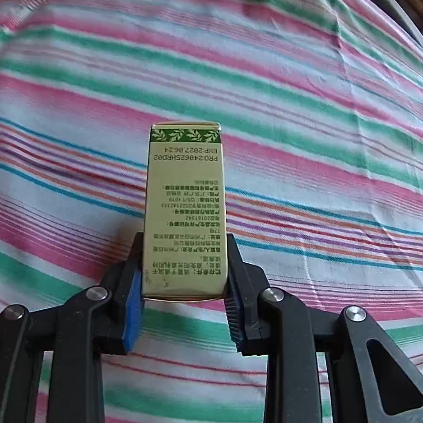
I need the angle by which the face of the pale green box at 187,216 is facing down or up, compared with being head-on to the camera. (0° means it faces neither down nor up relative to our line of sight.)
up by 15°
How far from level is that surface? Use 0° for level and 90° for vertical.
7°
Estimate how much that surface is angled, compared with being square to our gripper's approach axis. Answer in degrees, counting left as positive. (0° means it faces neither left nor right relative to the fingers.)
-1
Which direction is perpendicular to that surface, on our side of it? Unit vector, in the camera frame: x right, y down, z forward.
[0.11, -0.27, -0.96]
